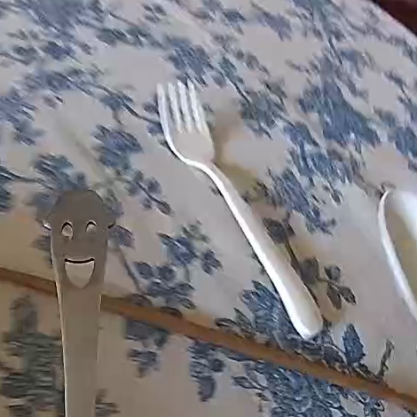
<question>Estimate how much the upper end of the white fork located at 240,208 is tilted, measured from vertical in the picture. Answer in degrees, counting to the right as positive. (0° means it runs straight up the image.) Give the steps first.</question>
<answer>Ends: upper 154,89; lower 317,334
Result: -34</answer>
